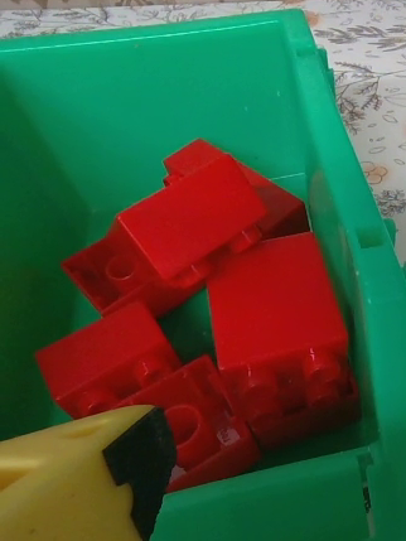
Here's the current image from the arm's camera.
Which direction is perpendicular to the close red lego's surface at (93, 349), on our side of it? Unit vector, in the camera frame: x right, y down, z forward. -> x=-0.26, y=-0.59, z=-0.76
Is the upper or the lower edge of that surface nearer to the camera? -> lower
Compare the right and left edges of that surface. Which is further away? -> left
